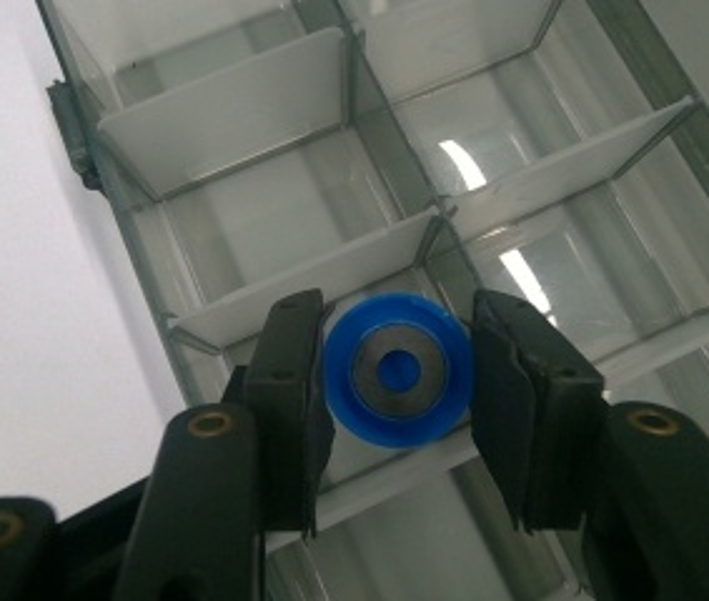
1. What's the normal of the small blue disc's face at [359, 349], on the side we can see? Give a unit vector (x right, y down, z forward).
(-0.03, 0.07, -1.00)
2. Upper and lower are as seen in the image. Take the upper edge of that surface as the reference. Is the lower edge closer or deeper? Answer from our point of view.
Deeper
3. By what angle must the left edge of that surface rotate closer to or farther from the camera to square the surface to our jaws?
Turn it closer to the camera by 3 degrees
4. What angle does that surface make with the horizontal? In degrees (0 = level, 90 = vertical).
16 degrees
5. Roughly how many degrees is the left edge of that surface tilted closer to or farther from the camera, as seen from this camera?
Farther by 1 degree
